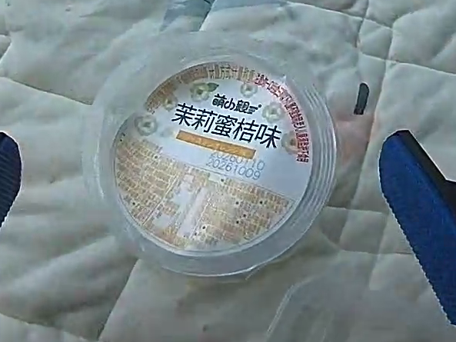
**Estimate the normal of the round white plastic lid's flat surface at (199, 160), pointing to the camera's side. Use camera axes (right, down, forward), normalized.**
[-0.06, -0.17, -0.98]

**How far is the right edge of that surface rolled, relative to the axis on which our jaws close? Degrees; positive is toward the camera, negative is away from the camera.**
8

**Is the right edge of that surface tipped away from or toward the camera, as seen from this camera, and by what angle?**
7 degrees toward

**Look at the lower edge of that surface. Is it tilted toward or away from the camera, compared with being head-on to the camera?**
toward

